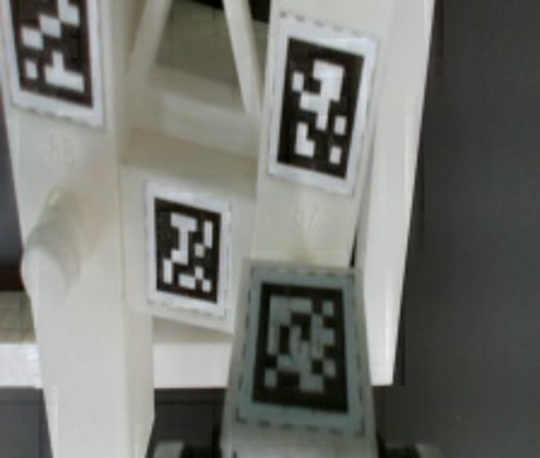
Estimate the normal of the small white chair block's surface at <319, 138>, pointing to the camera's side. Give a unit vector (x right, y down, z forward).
[-0.07, 0.53, -0.85]
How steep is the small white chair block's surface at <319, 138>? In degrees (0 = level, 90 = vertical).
1 deg.
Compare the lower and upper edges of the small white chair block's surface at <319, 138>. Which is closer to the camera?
Upper.
